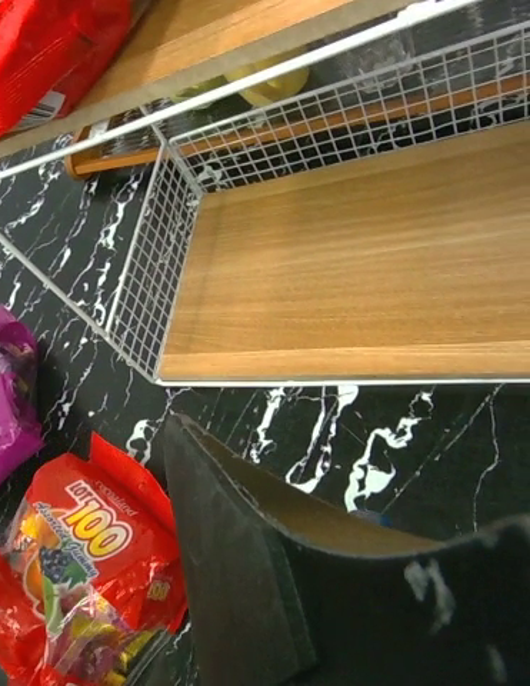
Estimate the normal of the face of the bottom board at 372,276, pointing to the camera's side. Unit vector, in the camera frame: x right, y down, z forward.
x=-0.33, y=-0.48, z=-0.81
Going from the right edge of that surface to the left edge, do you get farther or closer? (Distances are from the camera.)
farther
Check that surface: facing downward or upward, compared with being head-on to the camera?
up
